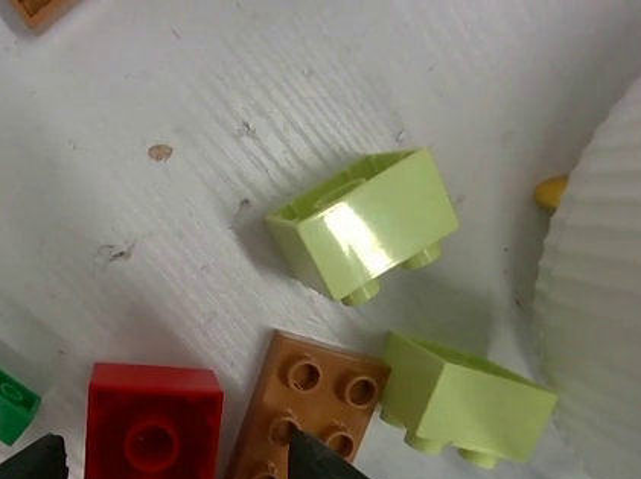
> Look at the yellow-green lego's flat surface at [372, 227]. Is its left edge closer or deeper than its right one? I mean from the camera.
Closer
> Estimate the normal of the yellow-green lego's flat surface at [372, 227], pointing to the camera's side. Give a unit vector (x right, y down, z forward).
[0.28, 0.07, -0.96]
